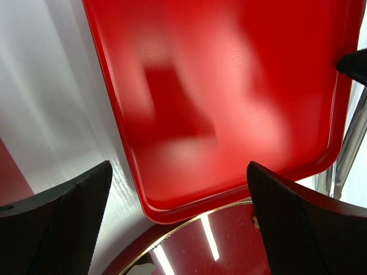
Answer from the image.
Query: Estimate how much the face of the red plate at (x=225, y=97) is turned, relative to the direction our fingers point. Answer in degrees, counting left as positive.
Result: -19
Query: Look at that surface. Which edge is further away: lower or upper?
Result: lower
